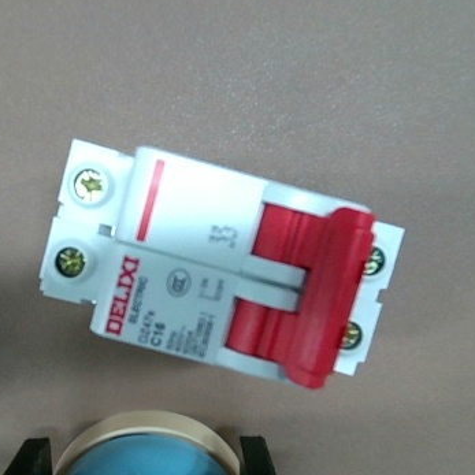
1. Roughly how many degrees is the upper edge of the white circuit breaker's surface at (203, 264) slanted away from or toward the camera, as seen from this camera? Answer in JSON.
{"direction": "toward", "degrees": 7}
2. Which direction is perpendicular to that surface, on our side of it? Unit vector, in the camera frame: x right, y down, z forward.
x=0.02, y=0.08, z=-1.00
